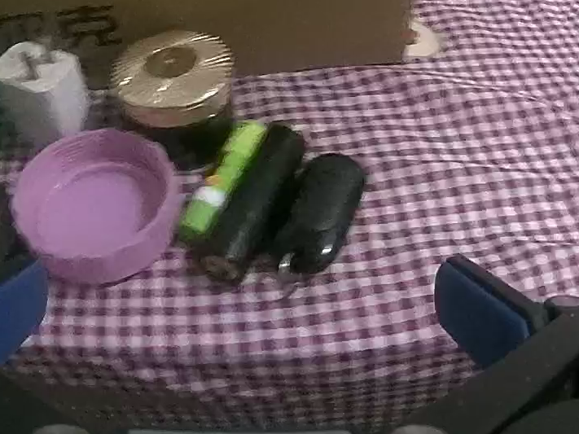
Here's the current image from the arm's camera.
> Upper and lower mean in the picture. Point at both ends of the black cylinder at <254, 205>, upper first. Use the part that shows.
<295, 130> and <212, 278>
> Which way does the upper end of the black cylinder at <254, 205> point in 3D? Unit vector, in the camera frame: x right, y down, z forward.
[0.39, -0.76, 0.52]
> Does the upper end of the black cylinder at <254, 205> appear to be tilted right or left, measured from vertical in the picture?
Right.
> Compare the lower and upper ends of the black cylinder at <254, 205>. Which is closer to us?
Lower.
